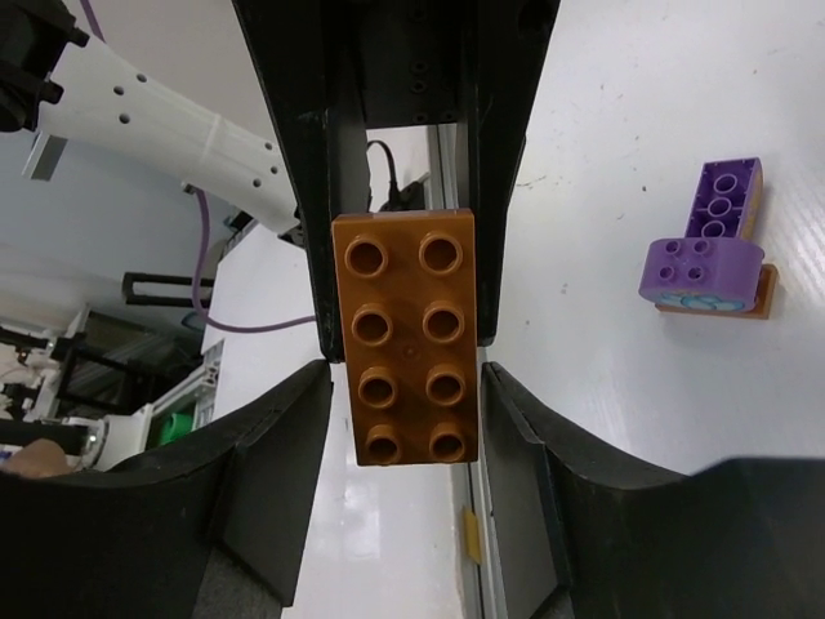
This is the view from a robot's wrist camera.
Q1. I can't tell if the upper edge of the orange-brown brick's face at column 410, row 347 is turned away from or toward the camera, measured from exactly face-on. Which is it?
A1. toward the camera

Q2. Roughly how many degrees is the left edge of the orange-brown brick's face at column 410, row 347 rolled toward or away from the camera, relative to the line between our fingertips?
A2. away from the camera by 1°

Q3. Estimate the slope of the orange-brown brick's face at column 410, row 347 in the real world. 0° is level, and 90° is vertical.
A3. 57°

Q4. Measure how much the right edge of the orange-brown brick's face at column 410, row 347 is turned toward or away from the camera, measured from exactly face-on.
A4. toward the camera by 4°

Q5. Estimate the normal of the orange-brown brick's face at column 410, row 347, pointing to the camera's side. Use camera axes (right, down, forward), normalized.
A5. [-0.05, 0.25, -0.97]

